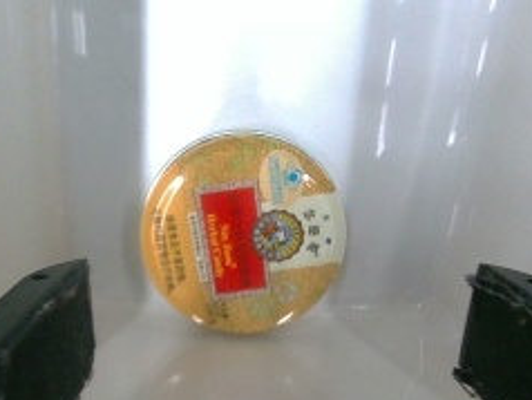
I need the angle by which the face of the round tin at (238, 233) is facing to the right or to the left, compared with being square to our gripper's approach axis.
Left by 3°.
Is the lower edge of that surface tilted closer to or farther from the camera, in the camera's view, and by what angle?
Farther by 13°.
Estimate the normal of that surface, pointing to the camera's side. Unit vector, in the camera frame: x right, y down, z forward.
[0.03, 0.17, -0.99]
